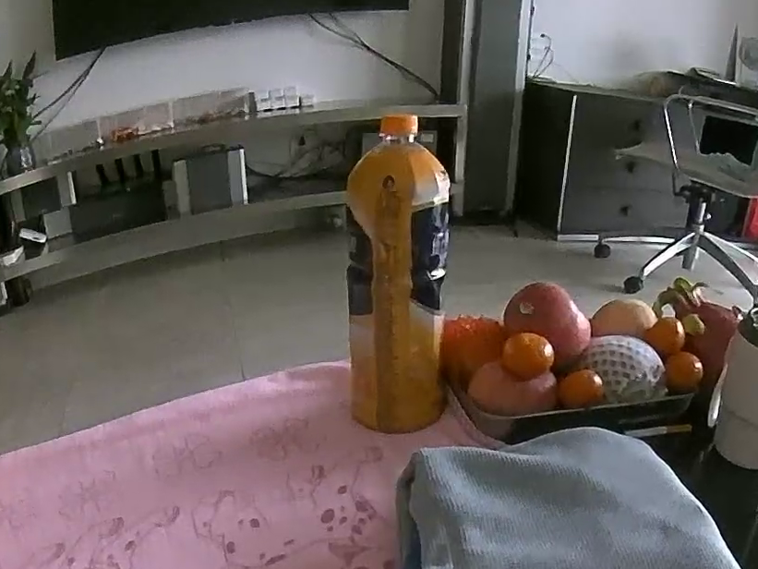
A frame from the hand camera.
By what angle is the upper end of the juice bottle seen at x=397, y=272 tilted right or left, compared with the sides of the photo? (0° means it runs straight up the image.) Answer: 0 degrees
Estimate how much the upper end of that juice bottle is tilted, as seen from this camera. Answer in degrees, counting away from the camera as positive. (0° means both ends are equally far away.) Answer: -18
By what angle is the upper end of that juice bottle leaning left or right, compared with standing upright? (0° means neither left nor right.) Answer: 0 degrees
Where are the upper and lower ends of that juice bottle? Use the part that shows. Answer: x=400, y=113 and x=398, y=433
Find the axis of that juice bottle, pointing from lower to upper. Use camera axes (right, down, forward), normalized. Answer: x=-0.02, y=-0.95, z=-0.30
